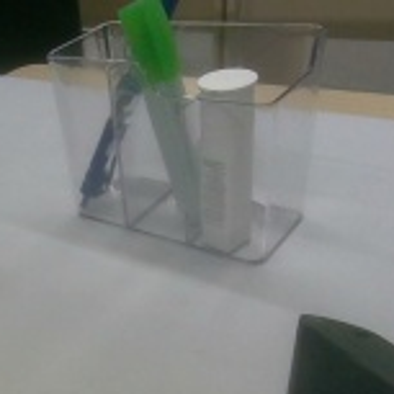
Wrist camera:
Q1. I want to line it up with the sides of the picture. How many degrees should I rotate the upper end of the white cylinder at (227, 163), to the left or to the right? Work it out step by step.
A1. Ends: upper (227, 69); lower (227, 251)
Result: 0°

